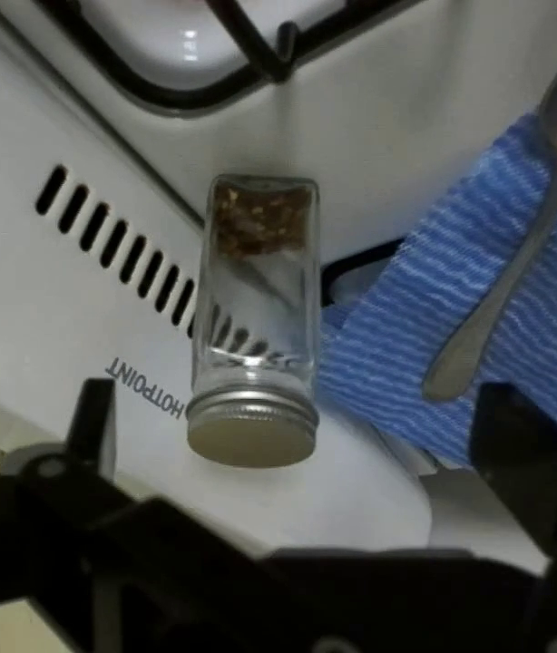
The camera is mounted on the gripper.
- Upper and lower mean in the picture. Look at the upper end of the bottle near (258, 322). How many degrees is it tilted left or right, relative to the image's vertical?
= 4° right
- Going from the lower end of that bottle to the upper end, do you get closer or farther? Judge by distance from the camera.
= Farther
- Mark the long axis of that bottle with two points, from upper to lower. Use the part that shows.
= (267, 176) and (248, 467)
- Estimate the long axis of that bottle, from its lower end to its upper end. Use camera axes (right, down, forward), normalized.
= x=0.04, y=-0.84, z=0.53
